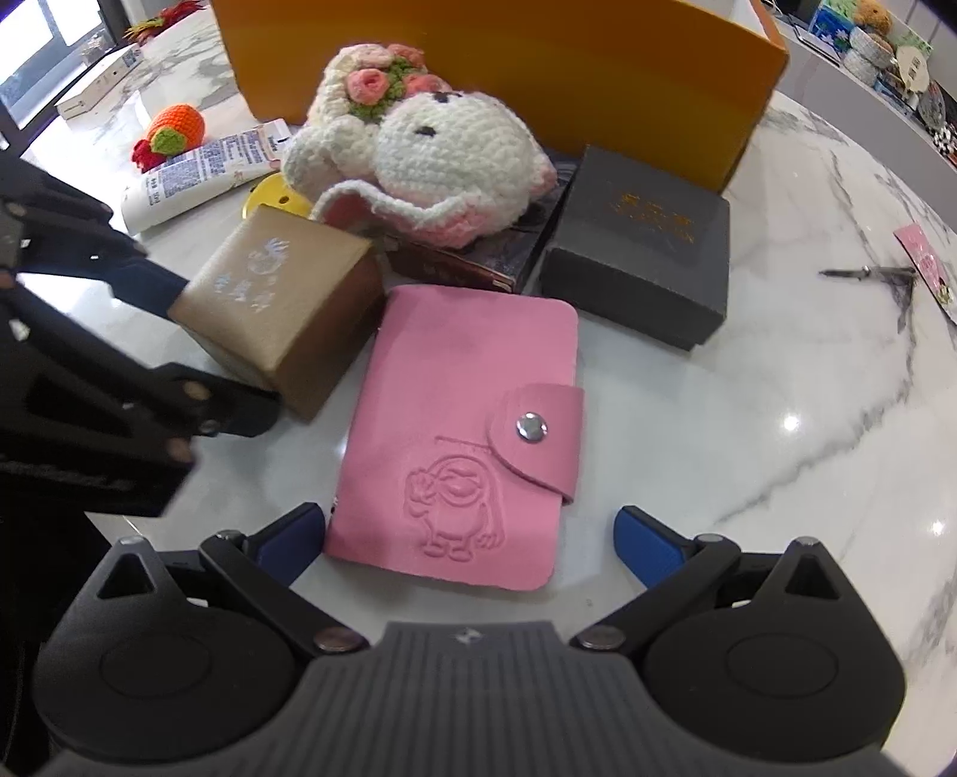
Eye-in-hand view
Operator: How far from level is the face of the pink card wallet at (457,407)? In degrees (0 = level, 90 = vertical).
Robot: 4 degrees
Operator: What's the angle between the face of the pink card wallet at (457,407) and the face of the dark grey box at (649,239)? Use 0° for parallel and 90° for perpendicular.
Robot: 4 degrees
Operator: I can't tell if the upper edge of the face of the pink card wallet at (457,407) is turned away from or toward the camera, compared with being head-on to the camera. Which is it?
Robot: away from the camera
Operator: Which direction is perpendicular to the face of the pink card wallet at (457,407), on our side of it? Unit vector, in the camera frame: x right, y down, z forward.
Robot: (-0.04, -0.37, -0.93)
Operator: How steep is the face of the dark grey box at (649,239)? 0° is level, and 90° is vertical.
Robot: 1 degree
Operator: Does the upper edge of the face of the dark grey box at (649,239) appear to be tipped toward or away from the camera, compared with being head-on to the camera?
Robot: away from the camera
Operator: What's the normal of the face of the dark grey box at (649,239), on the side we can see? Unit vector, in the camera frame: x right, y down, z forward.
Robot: (0.03, -0.37, -0.93)
